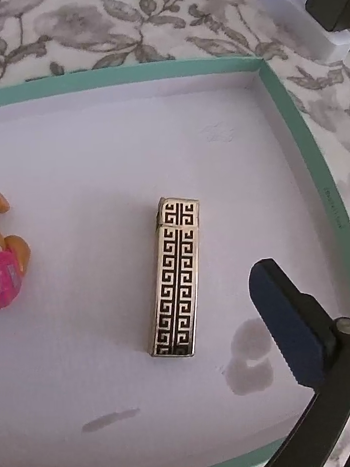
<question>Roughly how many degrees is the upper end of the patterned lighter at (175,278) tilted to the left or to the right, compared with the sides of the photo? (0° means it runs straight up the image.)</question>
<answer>To the right by 3°</answer>
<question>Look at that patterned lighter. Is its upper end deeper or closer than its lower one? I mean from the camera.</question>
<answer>Deeper</answer>
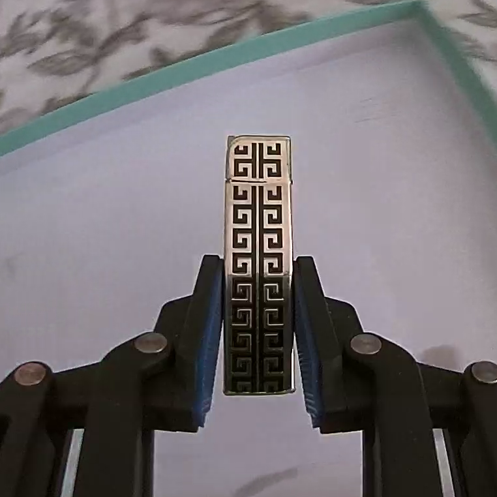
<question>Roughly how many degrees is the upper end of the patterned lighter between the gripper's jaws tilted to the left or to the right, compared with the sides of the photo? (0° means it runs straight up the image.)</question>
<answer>0°</answer>
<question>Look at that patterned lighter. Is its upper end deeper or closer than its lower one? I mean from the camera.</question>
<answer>Deeper</answer>
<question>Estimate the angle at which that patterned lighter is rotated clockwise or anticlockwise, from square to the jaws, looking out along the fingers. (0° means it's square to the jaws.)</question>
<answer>0°</answer>
